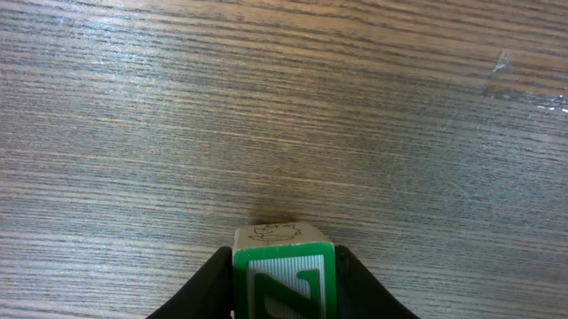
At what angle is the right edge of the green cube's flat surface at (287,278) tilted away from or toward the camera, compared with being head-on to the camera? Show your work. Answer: Normal (right, down, forward): x=0.07, y=0.00, z=-1.00
Result: 5 degrees away from the camera.
